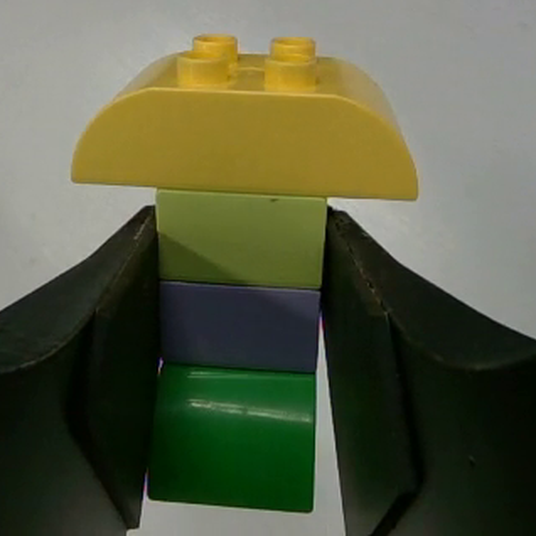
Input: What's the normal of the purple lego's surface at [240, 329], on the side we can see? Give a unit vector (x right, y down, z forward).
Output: x=-0.01, y=0.43, z=-0.90
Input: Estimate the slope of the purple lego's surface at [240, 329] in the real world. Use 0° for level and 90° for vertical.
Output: 37 degrees
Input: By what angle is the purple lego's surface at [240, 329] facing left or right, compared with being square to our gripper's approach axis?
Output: Left by 2 degrees
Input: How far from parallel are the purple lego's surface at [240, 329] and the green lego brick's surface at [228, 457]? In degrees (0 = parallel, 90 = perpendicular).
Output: 16 degrees
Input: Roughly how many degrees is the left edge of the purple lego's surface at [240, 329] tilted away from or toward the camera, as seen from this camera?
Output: Away by 3 degrees
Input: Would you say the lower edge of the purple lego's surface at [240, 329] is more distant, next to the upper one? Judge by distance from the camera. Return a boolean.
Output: True
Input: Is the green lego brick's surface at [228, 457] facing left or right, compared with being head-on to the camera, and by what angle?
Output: Left by 6 degrees
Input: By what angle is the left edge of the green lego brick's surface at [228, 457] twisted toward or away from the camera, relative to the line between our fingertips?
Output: Away by 3 degrees
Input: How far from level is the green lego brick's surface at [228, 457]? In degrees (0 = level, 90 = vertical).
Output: 21 degrees
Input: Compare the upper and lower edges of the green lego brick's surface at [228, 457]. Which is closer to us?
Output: Upper
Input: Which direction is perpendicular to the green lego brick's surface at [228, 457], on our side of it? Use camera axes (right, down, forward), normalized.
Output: x=-0.03, y=0.16, z=-0.99
